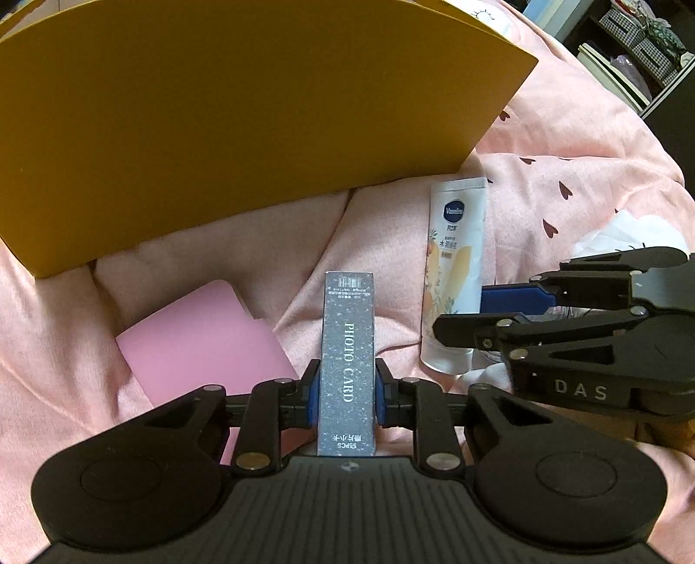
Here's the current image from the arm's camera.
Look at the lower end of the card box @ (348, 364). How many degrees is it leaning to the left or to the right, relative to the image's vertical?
2° left
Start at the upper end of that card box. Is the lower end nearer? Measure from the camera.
yes
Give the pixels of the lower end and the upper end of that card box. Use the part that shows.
(345, 456) and (350, 271)
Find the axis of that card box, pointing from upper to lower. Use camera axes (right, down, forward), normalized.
x=-0.03, y=0.85, z=-0.53
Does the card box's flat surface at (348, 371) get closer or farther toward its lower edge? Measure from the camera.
closer
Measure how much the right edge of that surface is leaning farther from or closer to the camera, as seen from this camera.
3° farther
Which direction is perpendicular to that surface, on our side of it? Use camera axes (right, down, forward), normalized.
x=0.04, y=-0.53, z=-0.85
